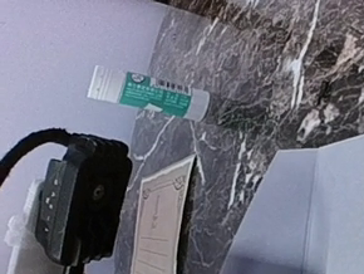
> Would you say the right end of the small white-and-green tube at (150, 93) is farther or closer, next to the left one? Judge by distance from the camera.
farther
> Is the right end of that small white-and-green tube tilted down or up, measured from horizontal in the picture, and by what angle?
12 degrees down
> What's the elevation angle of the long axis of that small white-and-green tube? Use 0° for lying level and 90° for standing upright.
89 degrees
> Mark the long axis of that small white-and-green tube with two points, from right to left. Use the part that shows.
(208, 107) and (91, 81)
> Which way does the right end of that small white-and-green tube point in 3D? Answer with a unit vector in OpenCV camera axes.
[0.94, 0.22, 0.26]
